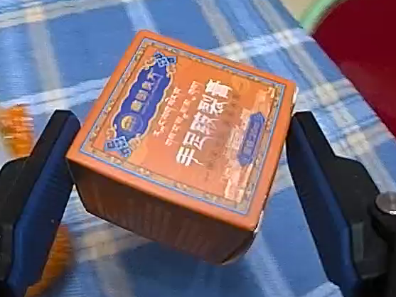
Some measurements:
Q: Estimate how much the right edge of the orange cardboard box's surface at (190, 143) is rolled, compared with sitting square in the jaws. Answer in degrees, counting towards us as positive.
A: -3
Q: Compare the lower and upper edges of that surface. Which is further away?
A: the upper edge
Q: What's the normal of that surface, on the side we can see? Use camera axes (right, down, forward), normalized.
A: [0.08, -0.41, -0.91]
